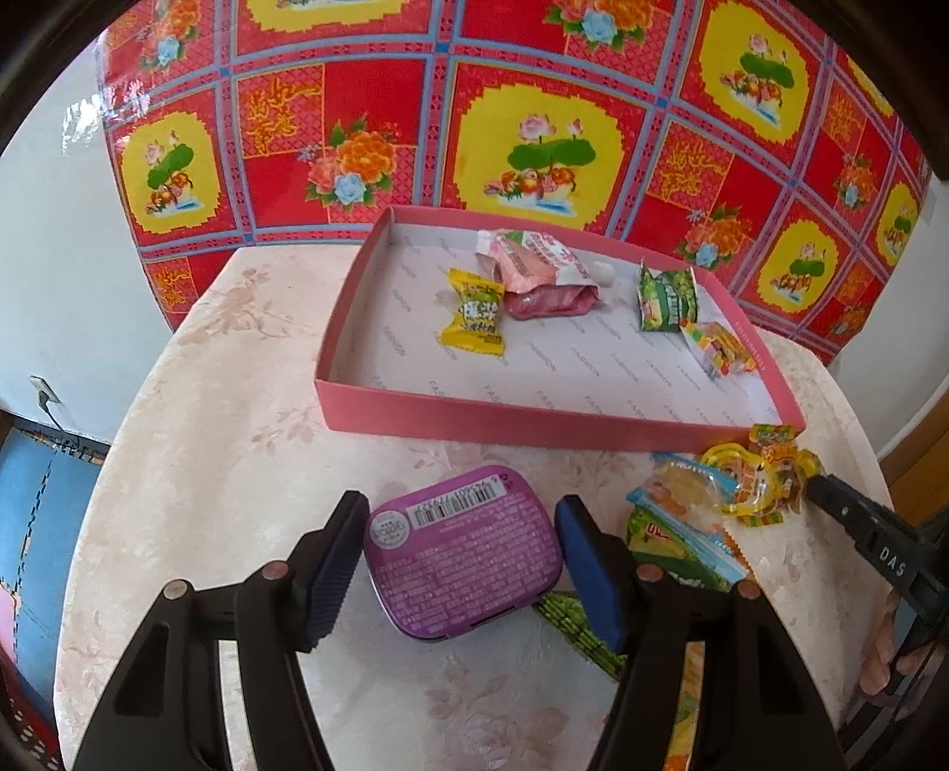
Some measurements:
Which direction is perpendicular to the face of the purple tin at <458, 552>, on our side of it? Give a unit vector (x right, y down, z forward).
(0.07, -0.57, -0.82)
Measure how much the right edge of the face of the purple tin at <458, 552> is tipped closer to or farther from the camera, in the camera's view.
2° farther from the camera
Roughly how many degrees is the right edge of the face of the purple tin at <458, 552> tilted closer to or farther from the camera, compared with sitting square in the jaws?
1° farther from the camera
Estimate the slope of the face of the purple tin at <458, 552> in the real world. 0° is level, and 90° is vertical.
7°
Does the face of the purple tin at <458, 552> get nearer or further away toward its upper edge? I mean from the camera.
further away
